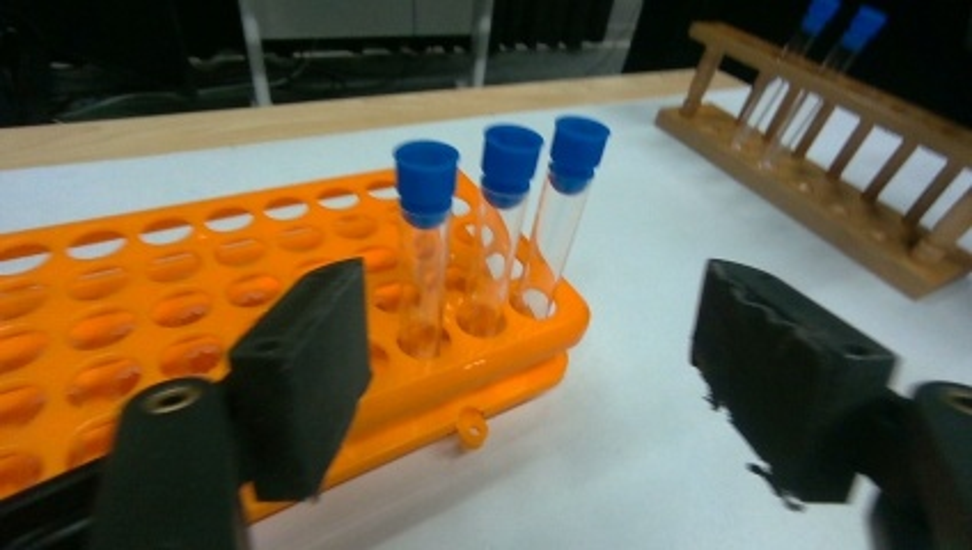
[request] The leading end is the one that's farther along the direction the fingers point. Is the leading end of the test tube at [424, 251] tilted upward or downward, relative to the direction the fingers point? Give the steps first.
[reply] Ends: lower [420, 358]; upper [428, 141]
Axis, upper to lower (right, down, forward): [-0.11, 0.72, 0.68]
Fingers: [0.00, -0.30, 0.95]
Result: Down
